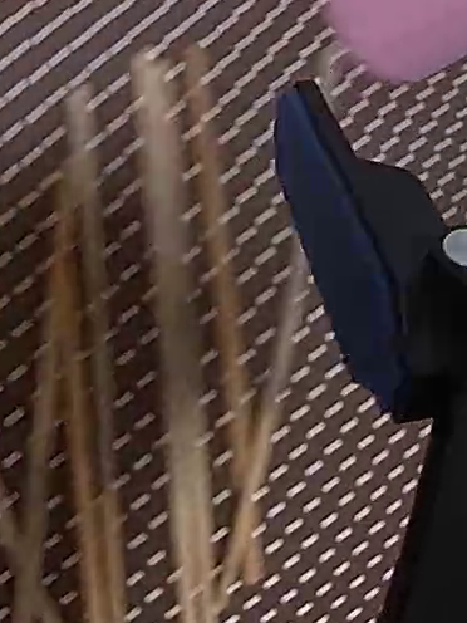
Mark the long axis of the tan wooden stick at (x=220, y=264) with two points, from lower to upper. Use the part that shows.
(x=244, y=480) and (x=191, y=45)

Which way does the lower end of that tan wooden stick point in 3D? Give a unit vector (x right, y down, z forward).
x=0.13, y=0.99, z=0.02

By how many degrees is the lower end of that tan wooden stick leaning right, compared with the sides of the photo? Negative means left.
7

